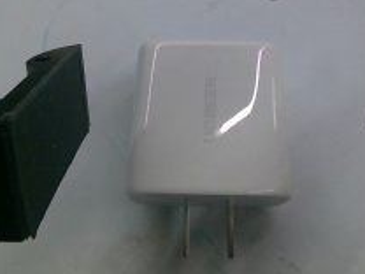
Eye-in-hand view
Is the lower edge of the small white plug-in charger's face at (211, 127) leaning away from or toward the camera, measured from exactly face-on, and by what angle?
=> 16 degrees toward
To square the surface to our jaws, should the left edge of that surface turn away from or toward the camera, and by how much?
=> turn it 2 degrees away from the camera
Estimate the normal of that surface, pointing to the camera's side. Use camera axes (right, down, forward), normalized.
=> x=-0.01, y=-0.25, z=-0.97
